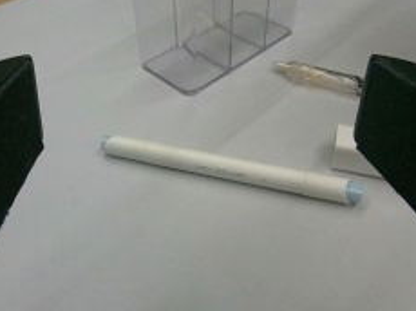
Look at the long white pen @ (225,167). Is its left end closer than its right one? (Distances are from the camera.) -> No
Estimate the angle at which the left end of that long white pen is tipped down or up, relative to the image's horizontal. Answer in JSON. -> {"direction": "up", "degrees": 11}
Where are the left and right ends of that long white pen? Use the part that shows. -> (102,143) and (361,193)
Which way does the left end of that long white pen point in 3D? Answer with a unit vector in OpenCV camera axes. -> [-0.97, -0.17, 0.19]
